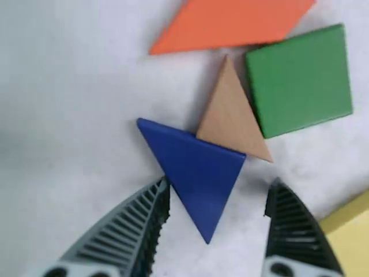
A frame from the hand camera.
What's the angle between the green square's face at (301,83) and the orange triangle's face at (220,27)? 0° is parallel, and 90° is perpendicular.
2 degrees.
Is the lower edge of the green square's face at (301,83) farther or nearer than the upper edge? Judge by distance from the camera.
Farther.
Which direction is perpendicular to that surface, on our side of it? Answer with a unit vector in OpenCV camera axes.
(-0.02, 0.39, -0.92)
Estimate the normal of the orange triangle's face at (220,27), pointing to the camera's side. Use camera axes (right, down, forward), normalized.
(-0.01, 0.43, -0.90)
